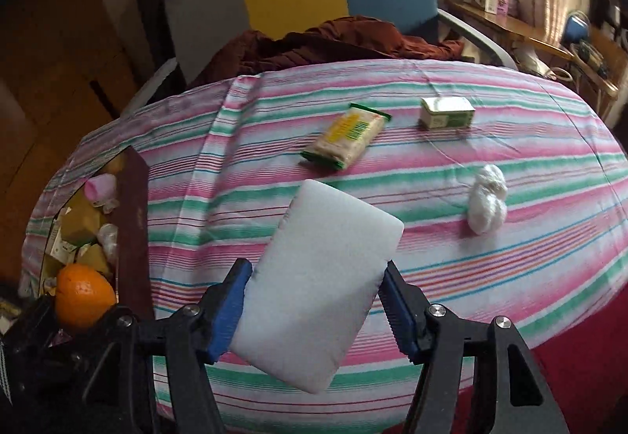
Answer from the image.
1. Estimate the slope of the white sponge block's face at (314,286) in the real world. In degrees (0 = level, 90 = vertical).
17 degrees
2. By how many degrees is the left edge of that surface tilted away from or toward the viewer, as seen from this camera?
0 degrees
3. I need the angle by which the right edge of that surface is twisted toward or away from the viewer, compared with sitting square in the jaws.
0 degrees
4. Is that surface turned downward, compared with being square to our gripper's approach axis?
no
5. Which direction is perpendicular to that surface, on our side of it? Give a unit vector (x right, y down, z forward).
(0.01, -0.28, -0.96)
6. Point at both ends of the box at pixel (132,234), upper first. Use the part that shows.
(137,147) and (141,320)
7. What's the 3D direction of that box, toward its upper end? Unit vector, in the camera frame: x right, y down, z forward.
(-0.45, -0.75, 0.48)
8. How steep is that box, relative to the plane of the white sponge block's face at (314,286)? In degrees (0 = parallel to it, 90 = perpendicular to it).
15 degrees
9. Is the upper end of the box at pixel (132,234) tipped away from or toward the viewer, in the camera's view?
away
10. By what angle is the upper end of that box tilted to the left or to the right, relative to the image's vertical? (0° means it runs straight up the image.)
1 degree left
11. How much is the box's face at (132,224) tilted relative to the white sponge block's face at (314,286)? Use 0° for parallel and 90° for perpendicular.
89 degrees
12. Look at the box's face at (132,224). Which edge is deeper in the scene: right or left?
right
